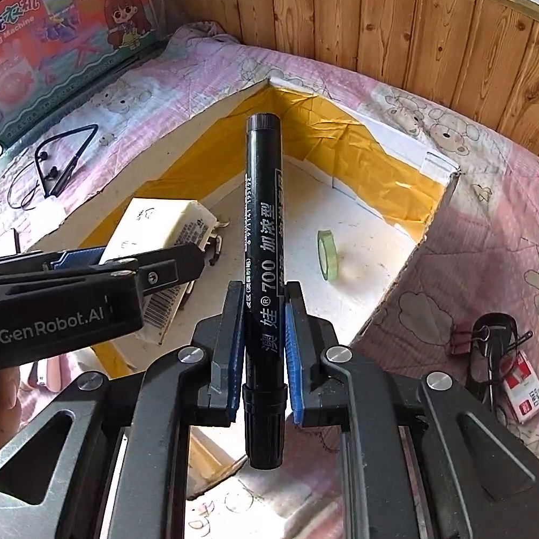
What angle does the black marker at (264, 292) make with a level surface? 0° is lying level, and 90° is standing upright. 22 degrees
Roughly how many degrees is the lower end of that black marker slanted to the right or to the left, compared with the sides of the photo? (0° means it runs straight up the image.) 0 degrees
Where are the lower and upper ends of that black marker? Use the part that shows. (263, 470) and (265, 112)
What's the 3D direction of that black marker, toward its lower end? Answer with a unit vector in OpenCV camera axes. x=0.00, y=1.00, z=-0.07
